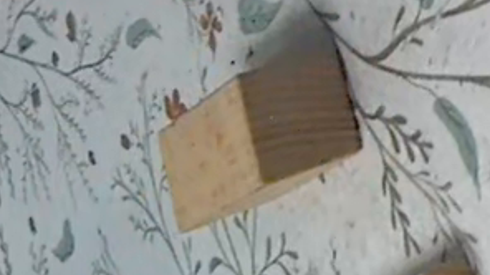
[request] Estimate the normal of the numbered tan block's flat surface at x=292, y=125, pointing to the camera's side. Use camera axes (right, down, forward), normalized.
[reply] x=0.35, y=-0.16, z=-0.92
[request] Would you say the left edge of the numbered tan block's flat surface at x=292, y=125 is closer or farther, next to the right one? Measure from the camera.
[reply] closer
